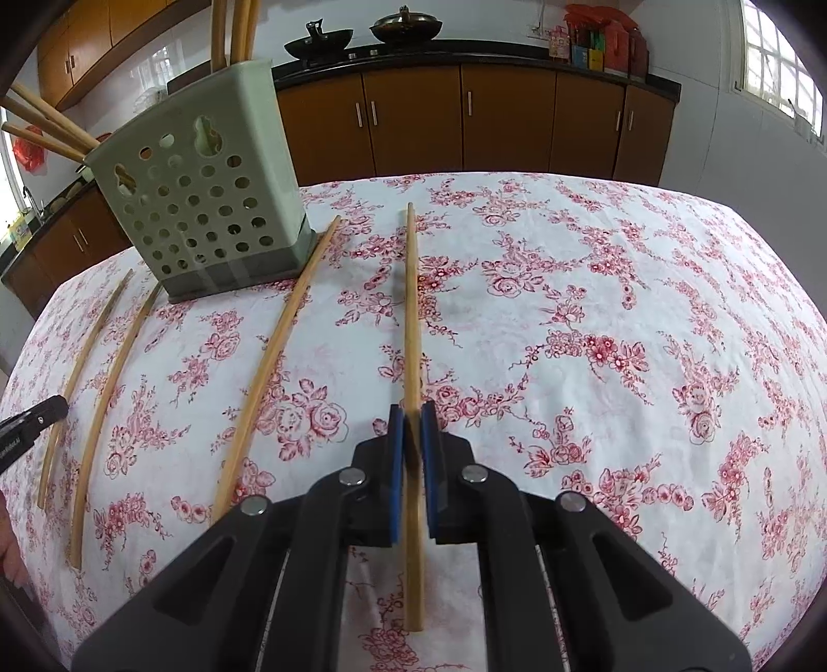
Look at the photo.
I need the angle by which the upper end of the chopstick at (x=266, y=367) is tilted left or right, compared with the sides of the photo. 21° right.
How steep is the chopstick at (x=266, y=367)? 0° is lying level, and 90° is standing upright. 1°.
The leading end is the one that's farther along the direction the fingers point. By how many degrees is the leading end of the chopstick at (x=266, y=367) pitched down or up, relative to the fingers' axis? 37° up.
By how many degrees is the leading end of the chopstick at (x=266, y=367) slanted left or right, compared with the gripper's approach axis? 7° right.
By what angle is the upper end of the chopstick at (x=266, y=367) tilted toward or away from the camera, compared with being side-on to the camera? 35° away from the camera.
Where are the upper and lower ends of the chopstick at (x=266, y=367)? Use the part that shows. (x=337, y=215) and (x=218, y=525)
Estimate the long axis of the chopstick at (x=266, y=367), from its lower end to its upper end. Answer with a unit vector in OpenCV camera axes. x=0.09, y=-0.77, z=0.63
